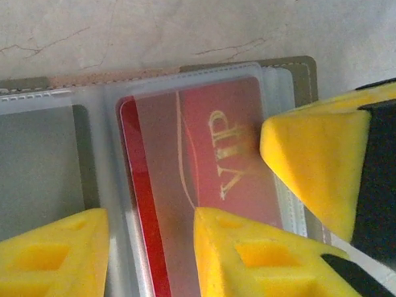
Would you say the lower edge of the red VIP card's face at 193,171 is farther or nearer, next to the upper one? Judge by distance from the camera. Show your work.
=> Normal (right, down, forward): [0.51, 0.14, -0.85]
Result: Farther.
